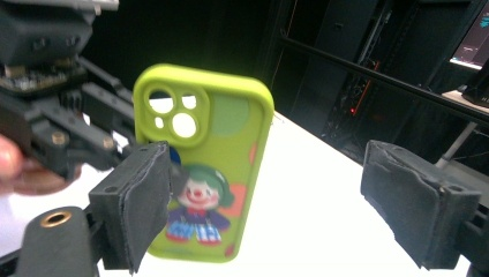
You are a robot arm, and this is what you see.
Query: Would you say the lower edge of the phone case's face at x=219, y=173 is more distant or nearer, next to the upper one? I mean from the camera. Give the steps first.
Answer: Normal (right, down, forward): x=0.02, y=0.49, z=-0.87
Result: more distant
